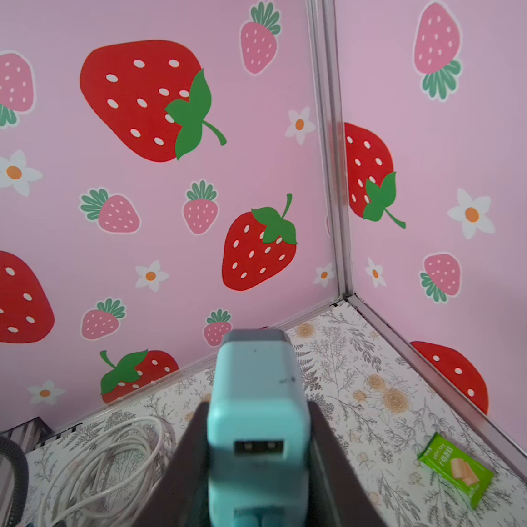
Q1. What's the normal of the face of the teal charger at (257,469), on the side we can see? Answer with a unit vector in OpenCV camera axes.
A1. [0.03, 0.21, -0.98]

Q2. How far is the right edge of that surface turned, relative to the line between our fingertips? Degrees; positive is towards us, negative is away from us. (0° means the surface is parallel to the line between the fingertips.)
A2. 0

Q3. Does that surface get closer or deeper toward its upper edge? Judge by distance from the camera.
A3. Closer

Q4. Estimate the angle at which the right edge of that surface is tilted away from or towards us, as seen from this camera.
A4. Away by 1°

